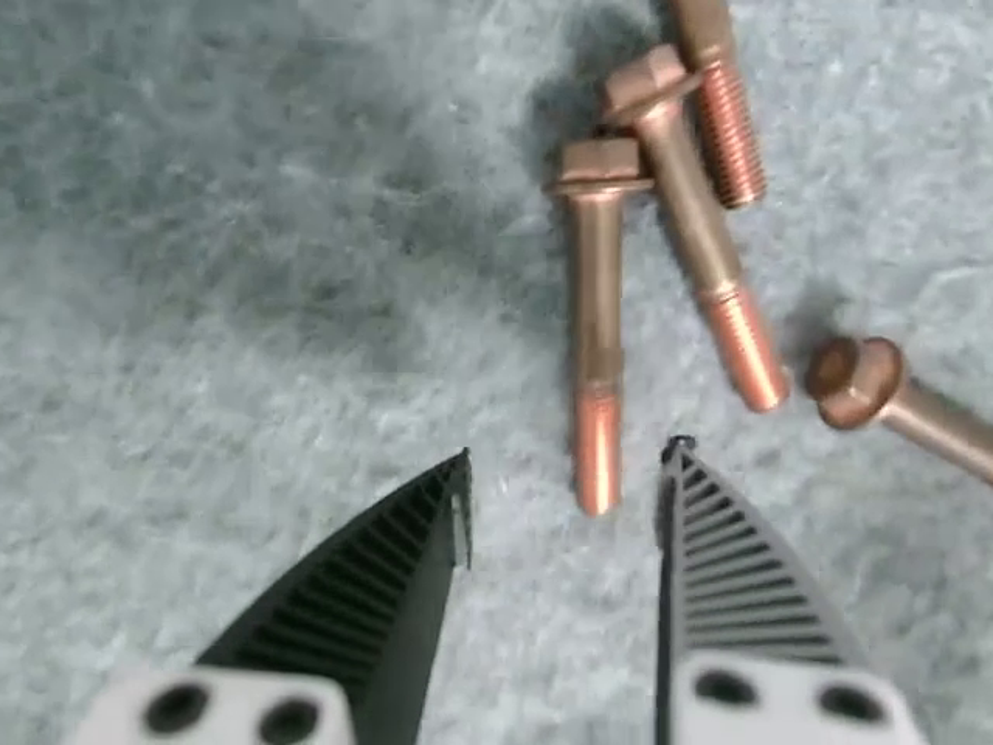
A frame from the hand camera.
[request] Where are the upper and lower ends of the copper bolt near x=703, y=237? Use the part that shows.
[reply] x=635, y=58 and x=770, y=409
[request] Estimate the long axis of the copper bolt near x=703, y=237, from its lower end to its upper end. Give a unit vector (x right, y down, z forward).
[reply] [-0.43, -0.86, -0.28]
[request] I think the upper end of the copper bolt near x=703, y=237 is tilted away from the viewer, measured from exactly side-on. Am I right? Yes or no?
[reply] No
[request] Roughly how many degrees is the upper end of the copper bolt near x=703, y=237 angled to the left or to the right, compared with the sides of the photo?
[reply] To the left by 21°
